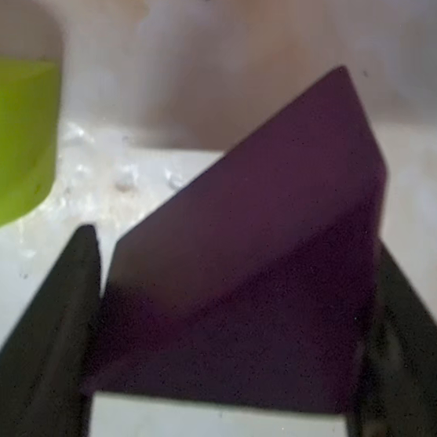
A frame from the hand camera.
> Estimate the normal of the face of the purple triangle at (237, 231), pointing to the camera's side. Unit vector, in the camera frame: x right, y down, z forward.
(-0.57, -0.56, -0.60)
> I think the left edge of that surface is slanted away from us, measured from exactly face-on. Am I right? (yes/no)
Yes.
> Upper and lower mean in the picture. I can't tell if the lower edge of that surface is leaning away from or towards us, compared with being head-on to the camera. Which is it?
Towards us.
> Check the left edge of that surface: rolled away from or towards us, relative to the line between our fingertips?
Away from us.
